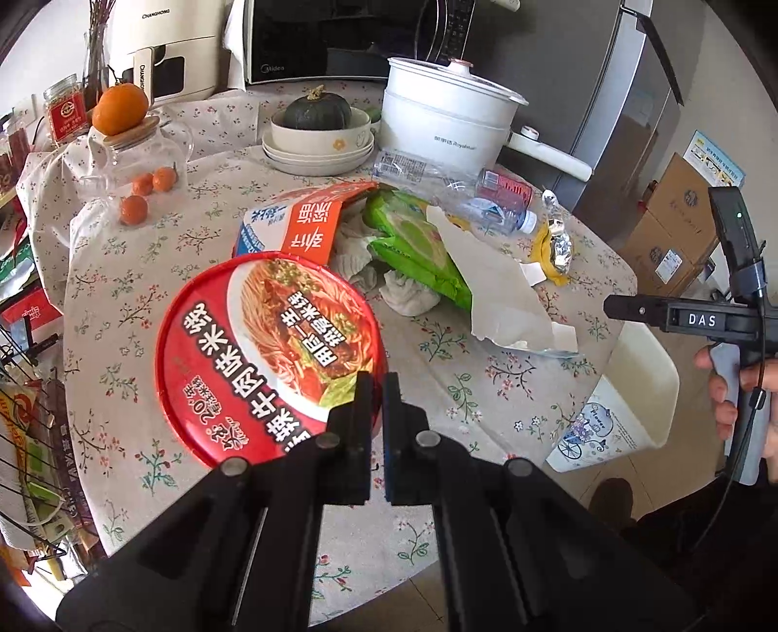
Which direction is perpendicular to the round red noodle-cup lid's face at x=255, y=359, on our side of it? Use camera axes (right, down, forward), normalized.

(0.02, -0.35, -0.94)

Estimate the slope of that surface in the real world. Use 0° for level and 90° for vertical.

19°.

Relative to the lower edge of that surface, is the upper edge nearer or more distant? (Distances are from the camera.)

More distant.

